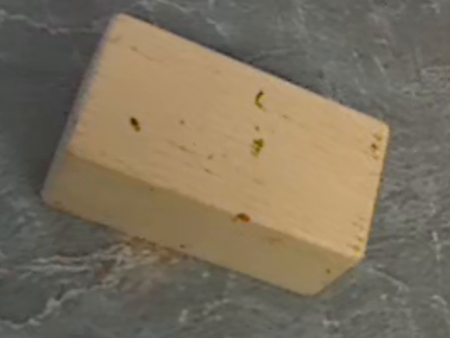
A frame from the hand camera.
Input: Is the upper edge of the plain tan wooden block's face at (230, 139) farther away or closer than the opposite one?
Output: farther away
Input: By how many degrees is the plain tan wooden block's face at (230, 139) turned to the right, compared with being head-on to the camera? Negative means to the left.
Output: 17
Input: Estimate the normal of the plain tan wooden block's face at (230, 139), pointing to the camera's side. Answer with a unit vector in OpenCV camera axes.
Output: (0.27, -0.31, -0.91)
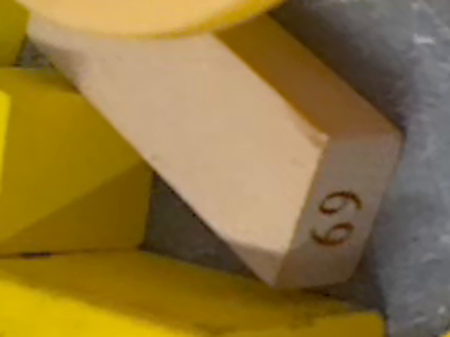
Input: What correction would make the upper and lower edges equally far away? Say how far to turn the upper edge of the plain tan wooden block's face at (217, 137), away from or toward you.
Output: 0 degrees
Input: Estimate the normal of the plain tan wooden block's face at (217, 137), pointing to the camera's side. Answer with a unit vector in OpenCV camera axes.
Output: (-0.82, 0.01, -0.58)
